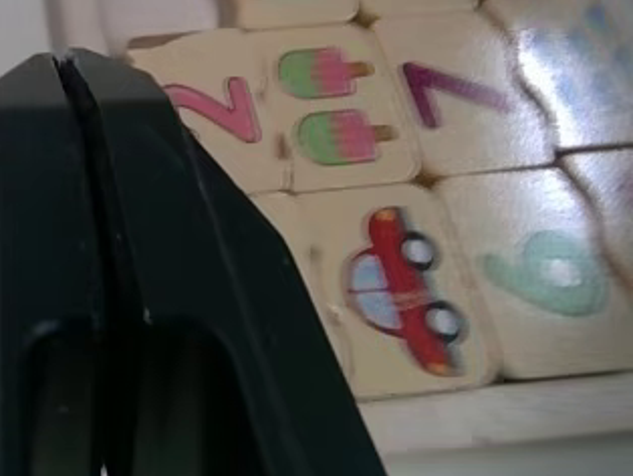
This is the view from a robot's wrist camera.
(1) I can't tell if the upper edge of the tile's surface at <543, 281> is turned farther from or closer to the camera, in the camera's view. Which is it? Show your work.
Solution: Normal (right, down, forward): [0.37, -0.23, -0.90]
Result: Farther.
